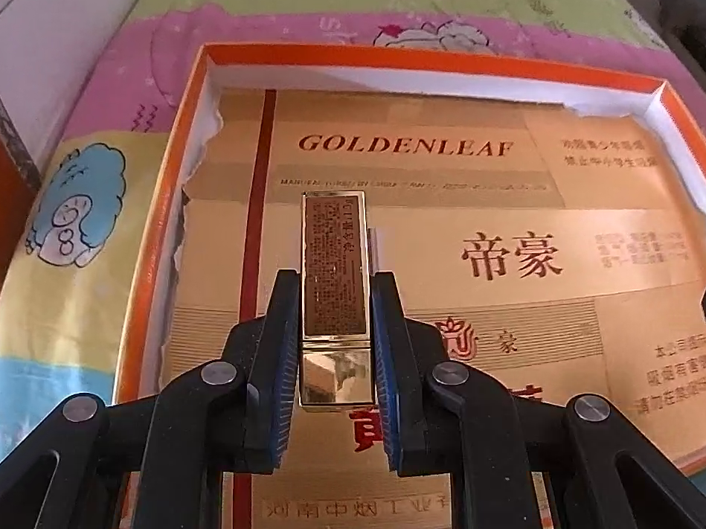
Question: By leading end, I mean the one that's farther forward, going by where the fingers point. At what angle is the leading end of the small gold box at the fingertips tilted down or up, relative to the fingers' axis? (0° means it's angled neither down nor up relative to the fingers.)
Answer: Up by 42°

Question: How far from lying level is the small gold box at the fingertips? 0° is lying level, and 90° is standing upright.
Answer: 8°

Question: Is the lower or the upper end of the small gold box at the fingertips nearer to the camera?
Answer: Lower

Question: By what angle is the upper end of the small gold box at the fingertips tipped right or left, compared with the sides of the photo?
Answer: Left by 2°

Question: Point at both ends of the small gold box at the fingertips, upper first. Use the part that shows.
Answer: (332, 191) and (338, 409)

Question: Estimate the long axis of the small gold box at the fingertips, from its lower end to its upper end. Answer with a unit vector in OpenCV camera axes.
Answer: [-0.04, -0.93, 0.35]

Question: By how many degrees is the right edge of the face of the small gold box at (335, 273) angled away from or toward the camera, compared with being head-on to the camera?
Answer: Away by 6°

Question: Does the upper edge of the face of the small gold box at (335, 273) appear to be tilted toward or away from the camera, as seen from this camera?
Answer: Away

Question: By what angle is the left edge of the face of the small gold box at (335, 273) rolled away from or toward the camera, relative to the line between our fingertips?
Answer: Toward by 5°

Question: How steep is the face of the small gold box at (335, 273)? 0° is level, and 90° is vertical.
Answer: 8°

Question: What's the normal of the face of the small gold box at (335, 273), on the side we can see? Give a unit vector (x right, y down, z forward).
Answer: [0.13, -0.37, -0.92]

